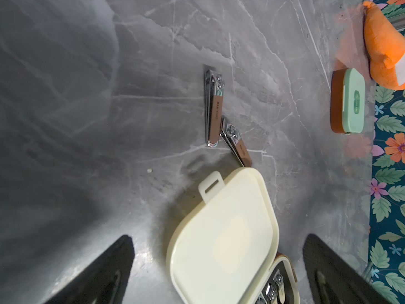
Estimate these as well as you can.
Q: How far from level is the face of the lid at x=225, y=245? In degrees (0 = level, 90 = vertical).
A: 1 deg
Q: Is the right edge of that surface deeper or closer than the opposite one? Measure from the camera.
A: deeper
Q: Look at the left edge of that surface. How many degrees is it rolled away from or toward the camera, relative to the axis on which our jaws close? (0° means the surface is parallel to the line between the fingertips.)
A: toward the camera by 41 deg
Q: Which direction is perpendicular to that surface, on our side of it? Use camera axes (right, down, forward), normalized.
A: x=0.56, y=0.06, z=-0.82
